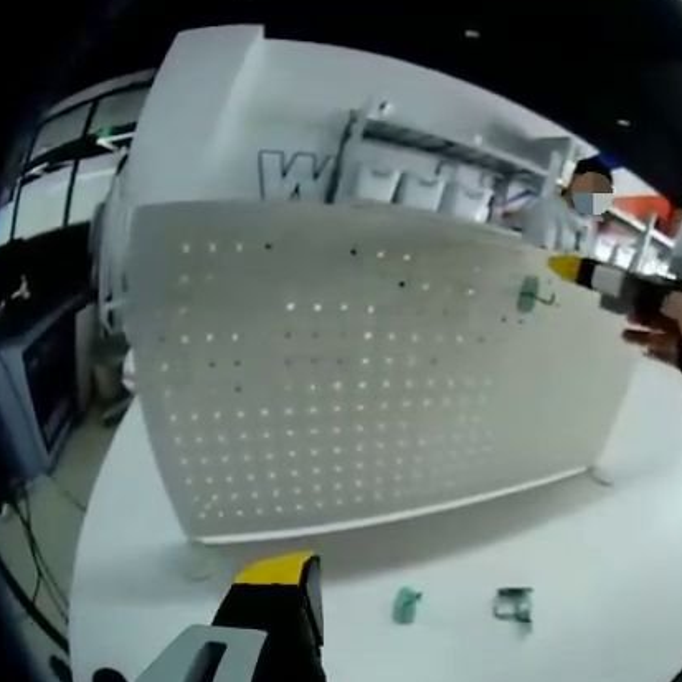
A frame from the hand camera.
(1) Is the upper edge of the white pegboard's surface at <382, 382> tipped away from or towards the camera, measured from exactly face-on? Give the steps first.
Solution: Normal (right, down, forward): x=0.16, y=0.33, z=-0.93
Result: towards the camera
